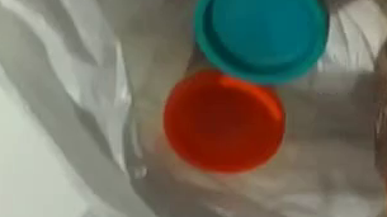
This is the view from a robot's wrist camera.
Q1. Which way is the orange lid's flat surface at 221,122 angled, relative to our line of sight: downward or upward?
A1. down

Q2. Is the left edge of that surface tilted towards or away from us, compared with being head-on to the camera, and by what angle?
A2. 4° away

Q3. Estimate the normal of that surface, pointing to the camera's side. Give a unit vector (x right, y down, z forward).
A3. (-0.07, 0.60, -0.80)

